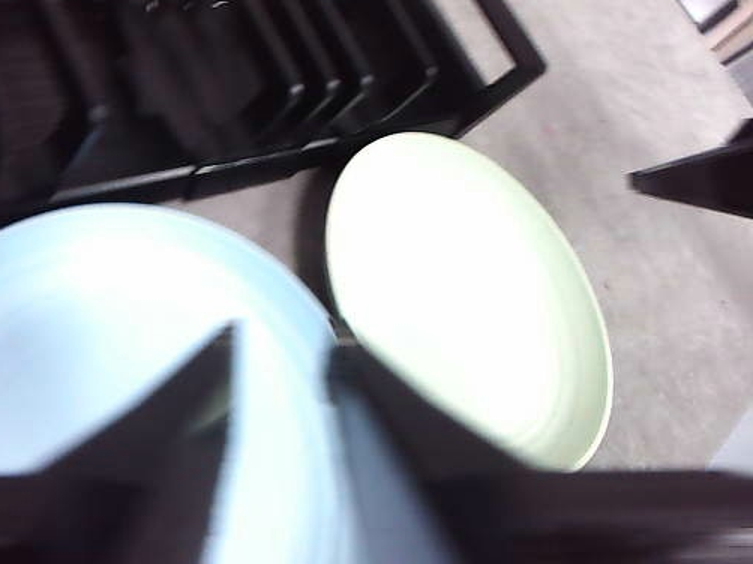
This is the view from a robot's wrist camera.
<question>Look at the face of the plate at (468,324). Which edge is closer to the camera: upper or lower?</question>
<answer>Lower</answer>
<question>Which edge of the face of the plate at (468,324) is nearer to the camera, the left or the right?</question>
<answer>Left</answer>
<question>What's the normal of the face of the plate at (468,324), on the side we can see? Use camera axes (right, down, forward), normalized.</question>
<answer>x=0.58, y=-0.40, z=-0.71</answer>
